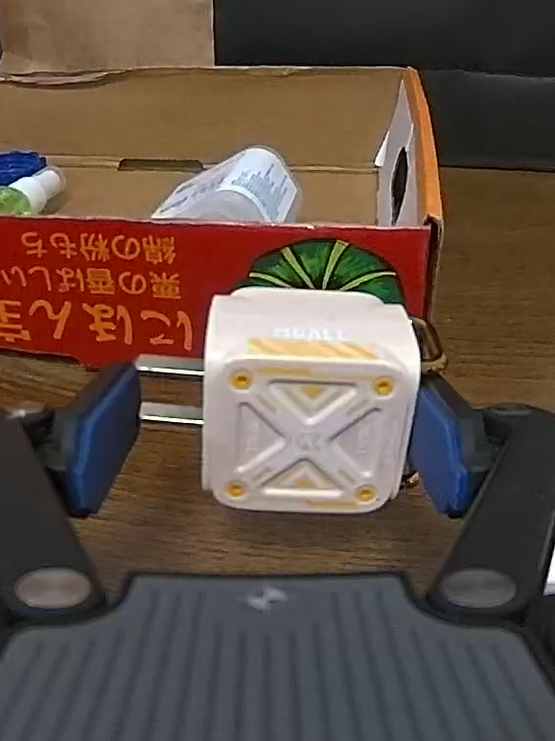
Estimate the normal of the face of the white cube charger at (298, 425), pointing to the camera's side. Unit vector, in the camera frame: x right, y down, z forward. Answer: (0.00, 0.48, -0.88)
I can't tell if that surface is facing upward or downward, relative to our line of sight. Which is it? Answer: down
